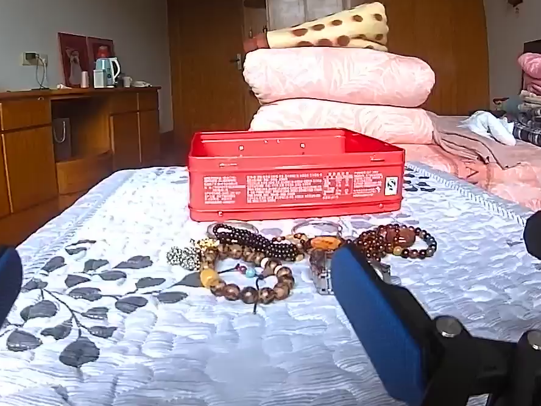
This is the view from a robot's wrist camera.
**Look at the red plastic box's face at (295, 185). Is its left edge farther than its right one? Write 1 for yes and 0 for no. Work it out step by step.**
Normal (right, down, forward): (0.15, 0.29, -0.94)
Result: 0

